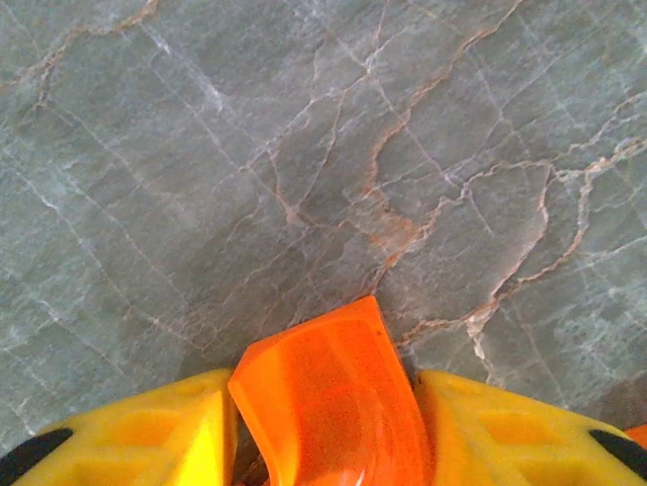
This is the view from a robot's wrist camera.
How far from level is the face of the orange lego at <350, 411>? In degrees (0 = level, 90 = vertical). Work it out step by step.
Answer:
Normal (right, down, forward): x=-0.08, y=-0.11, z=-0.99
Up: x=-0.04, y=0.15, z=-0.99
Result: 15°.
